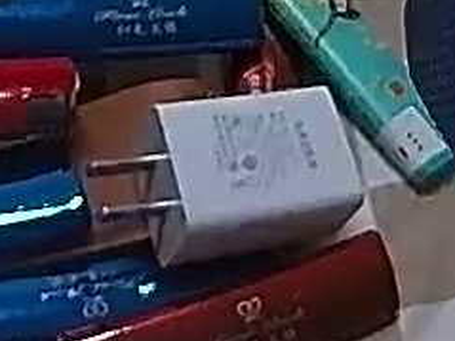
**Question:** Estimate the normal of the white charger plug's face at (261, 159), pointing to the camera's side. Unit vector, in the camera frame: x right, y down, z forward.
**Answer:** [0.31, -0.45, -0.84]

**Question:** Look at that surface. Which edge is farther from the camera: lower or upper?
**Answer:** upper

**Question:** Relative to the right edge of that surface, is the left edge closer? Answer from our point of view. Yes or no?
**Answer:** yes

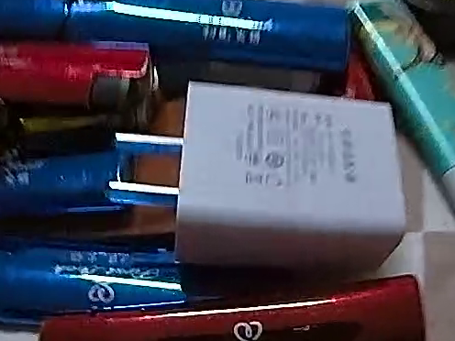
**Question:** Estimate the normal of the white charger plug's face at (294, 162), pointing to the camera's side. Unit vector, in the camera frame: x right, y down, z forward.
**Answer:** [0.09, -0.49, -0.87]

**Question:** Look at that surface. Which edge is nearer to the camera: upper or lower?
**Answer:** lower

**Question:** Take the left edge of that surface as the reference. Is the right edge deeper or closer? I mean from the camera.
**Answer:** deeper

